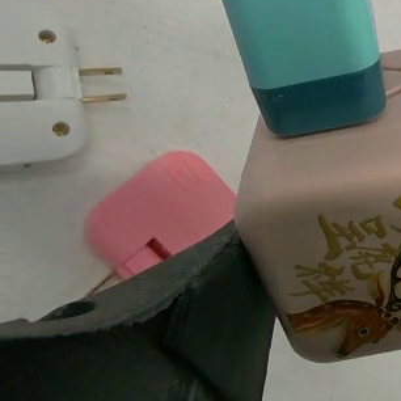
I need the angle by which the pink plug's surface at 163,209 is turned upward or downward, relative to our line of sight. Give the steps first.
Normal (right, down, forward): (0.33, -0.14, -0.93)
Result: Up by 8 degrees.
